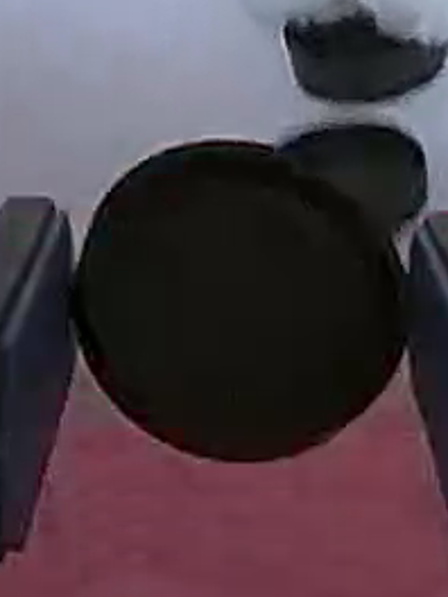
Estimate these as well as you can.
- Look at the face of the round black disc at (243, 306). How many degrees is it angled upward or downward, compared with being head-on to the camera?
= 0 degrees
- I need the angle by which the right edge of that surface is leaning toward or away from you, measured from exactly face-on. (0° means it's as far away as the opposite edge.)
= 6 degrees toward
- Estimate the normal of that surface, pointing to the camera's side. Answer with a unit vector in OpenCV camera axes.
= [-0.11, 0.00, -0.99]
